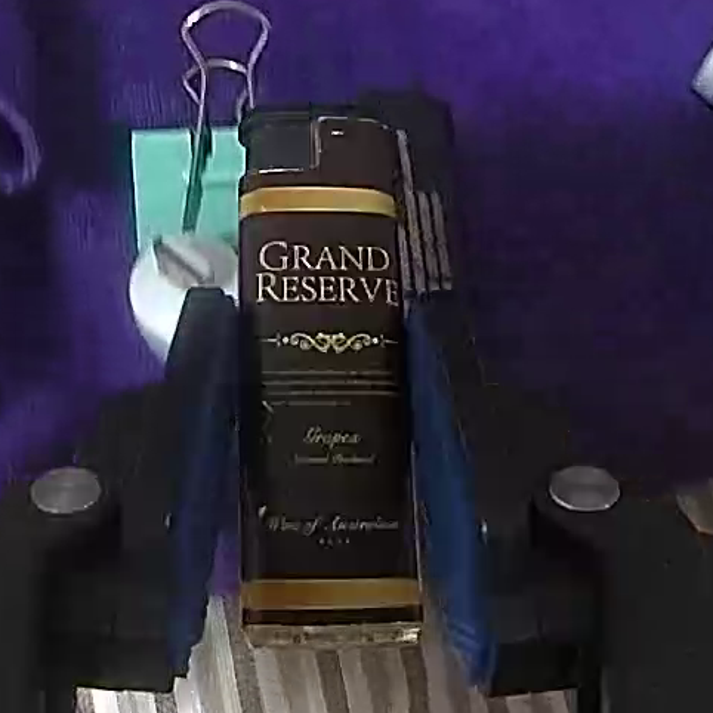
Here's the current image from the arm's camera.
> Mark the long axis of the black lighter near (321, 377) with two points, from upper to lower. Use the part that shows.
(313, 108) and (330, 643)
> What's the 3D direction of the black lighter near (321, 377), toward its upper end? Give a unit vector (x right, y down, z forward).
(-0.05, -0.96, 0.28)
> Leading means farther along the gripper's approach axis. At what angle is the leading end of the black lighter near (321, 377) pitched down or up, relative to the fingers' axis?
41° up.
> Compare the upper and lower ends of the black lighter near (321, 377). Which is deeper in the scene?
Upper.
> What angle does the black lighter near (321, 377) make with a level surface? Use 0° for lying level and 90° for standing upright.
4°.
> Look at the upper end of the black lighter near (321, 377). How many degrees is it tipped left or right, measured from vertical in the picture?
2° left.
